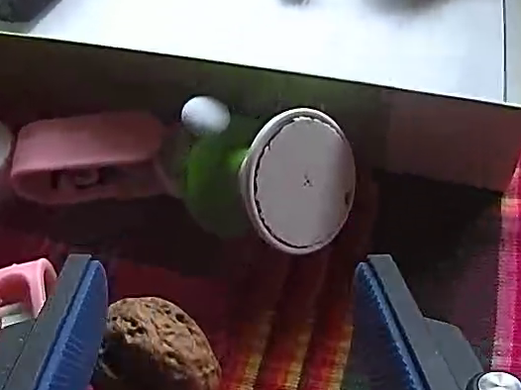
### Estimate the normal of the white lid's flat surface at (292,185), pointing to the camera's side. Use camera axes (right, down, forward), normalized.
[0.61, 0.06, -0.79]

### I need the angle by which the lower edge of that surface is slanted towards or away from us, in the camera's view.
4° away

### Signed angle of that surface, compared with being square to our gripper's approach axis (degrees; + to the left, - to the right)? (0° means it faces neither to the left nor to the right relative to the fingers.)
-35

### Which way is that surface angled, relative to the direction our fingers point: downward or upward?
up

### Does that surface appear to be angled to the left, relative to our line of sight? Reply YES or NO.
NO

